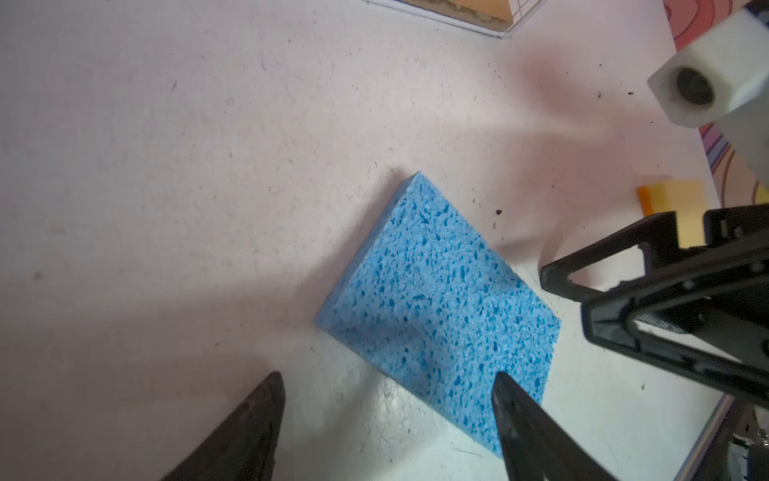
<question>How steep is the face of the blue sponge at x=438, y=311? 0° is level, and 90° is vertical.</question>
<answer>0 deg.</answer>
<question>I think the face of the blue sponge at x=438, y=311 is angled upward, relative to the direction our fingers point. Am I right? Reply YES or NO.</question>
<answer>YES</answer>
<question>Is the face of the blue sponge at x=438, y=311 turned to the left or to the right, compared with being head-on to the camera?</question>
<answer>To the right.</answer>
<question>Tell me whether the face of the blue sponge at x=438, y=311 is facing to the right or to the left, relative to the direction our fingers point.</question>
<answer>To the right.</answer>
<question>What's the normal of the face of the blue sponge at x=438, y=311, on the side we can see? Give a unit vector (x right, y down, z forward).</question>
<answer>(0.46, -0.15, -0.88)</answer>
